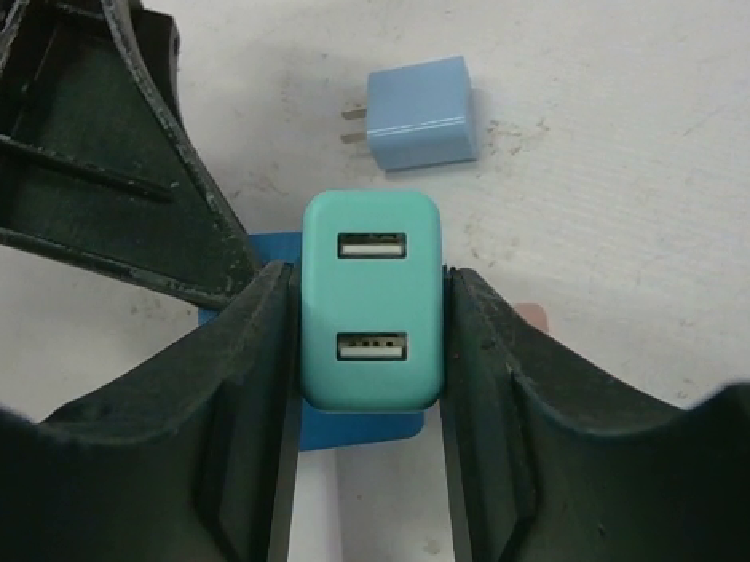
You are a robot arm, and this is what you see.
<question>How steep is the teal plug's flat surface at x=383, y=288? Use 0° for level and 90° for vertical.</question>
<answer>22 degrees</answer>
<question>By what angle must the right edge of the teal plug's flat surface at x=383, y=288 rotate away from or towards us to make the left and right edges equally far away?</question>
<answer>turn it towards us by 1 degree</answer>
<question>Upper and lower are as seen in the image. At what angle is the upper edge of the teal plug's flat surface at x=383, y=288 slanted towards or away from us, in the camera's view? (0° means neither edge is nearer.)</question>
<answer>away from us by 9 degrees</answer>
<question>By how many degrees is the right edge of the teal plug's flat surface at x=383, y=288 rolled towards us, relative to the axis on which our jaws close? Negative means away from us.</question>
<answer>-1</answer>
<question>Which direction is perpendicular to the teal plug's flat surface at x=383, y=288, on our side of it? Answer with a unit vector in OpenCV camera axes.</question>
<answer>(0.01, -0.16, -0.99)</answer>
